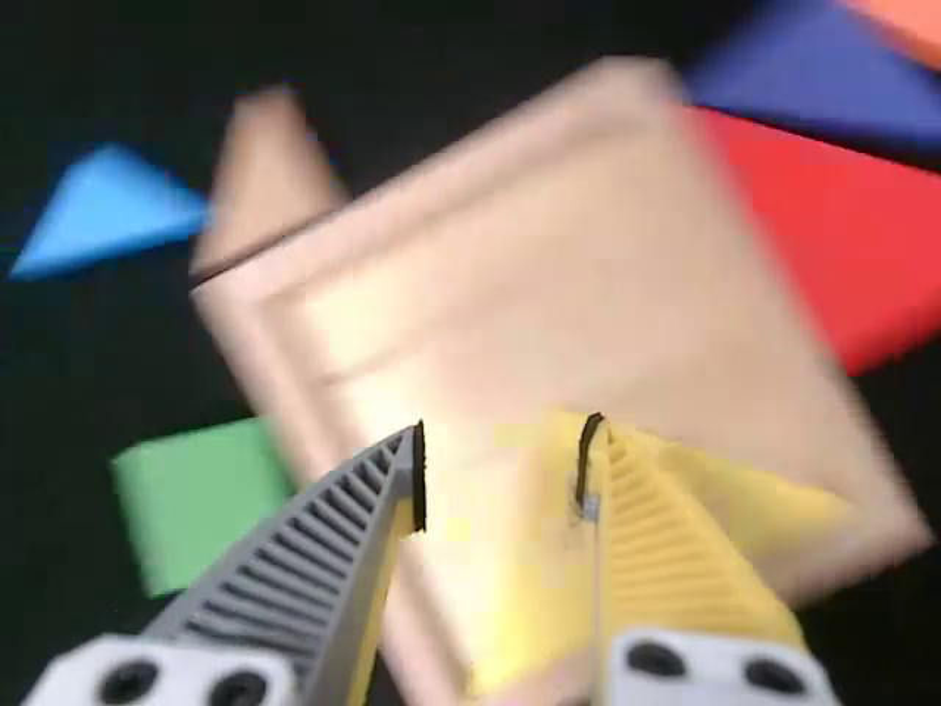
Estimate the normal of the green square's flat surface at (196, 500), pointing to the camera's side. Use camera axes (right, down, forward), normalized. x=-0.01, y=-0.03, z=-1.00
